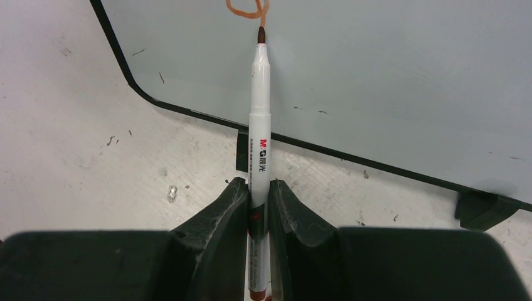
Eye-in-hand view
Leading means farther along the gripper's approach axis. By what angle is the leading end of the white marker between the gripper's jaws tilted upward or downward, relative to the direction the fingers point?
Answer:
48° up
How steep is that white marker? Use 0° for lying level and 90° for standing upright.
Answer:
15°
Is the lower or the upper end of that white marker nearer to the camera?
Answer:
Upper
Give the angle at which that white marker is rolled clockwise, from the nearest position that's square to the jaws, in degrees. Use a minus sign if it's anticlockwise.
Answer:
1
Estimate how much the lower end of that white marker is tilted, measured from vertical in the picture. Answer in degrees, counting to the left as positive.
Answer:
1
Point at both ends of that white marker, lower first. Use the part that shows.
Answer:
(x=257, y=300) and (x=261, y=26)
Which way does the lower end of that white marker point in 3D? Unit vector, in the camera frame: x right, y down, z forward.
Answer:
x=-0.02, y=0.99, z=0.15
